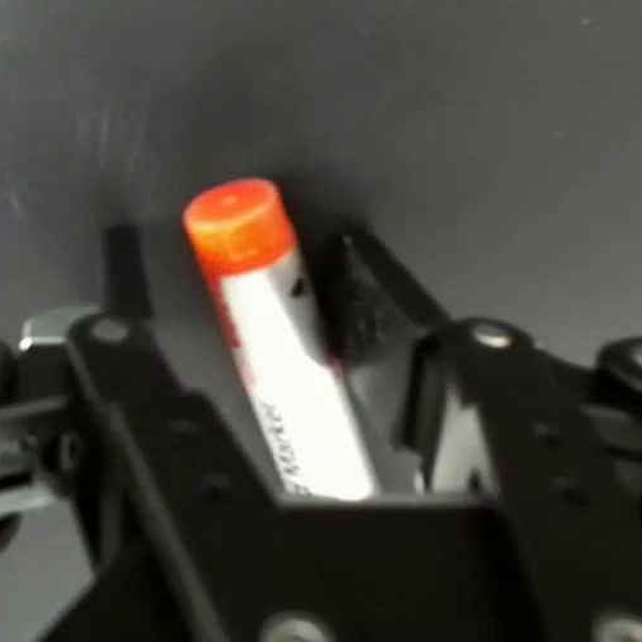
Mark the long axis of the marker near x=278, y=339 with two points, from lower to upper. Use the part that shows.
x=339, y=508 and x=221, y=184
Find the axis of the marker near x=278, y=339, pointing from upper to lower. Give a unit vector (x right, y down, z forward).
(0.27, 0.84, 0.47)
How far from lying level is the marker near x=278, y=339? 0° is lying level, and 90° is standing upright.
5°.
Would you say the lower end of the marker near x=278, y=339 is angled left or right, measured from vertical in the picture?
Right.
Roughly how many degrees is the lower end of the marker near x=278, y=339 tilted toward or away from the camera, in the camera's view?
Away from the camera by 29°.
